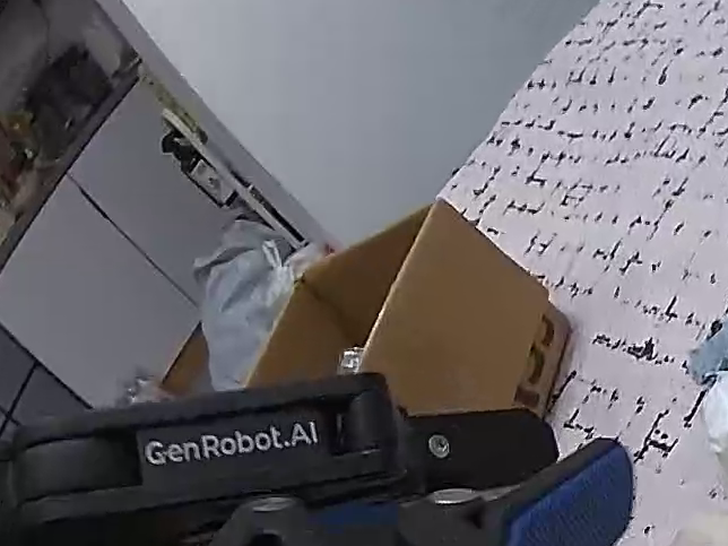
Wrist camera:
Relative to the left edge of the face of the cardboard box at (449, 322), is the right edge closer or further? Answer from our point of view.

further

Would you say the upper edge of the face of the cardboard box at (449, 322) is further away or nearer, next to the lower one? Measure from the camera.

further away

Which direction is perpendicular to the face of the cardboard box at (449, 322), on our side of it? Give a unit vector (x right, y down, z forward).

[0.46, -0.29, -0.84]

